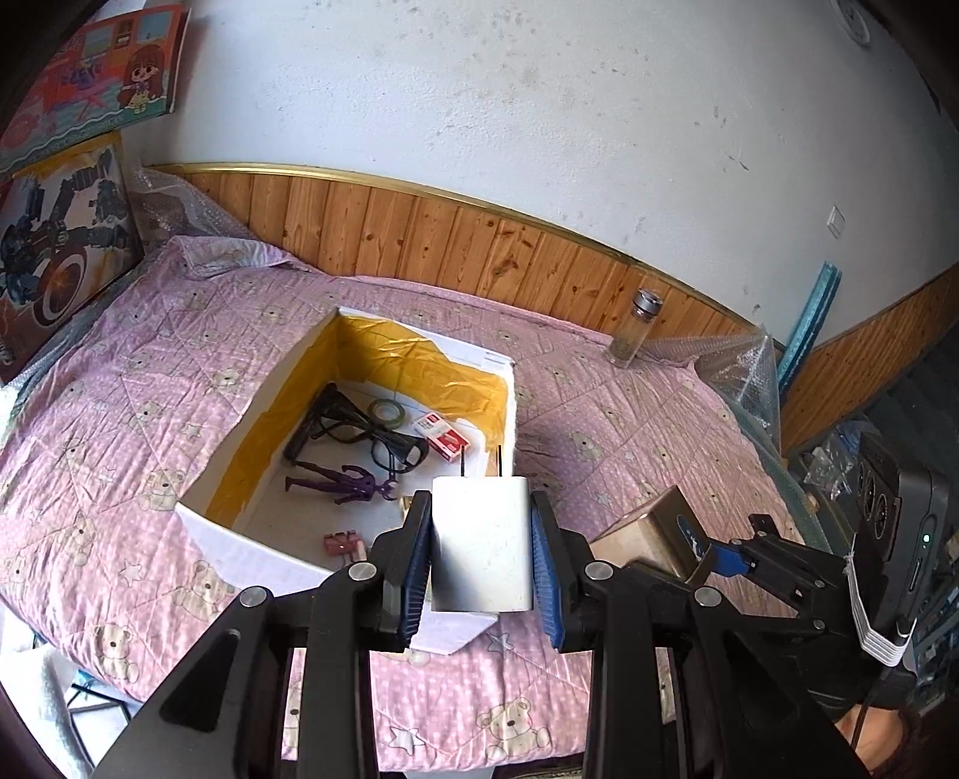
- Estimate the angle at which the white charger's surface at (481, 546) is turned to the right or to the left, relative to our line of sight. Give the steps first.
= Normal (right, down, forward): (-0.01, -0.50, -0.87)
Result: 0 degrees
